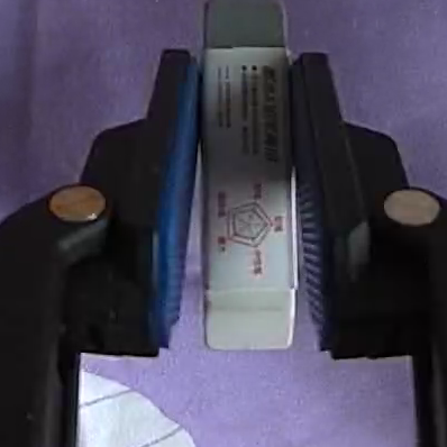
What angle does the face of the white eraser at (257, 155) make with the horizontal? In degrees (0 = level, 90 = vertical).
17°
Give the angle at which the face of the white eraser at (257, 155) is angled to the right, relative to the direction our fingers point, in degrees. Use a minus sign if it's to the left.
0
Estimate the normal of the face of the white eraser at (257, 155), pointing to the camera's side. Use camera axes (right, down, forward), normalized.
[-0.03, -0.06, -1.00]
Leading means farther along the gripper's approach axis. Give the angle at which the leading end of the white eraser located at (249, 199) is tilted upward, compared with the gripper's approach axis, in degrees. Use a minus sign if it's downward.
47
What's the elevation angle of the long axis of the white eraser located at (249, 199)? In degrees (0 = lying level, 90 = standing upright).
7°
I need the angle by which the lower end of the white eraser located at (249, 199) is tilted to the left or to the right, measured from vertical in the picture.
0°
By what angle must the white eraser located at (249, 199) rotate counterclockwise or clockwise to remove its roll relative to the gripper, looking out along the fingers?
0°
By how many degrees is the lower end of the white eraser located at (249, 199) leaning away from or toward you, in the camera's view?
Toward by 3°
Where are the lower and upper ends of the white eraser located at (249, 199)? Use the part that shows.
(250, 349) and (249, 46)
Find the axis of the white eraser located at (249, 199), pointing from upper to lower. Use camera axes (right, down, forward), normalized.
[-0.01, 1.00, -0.01]
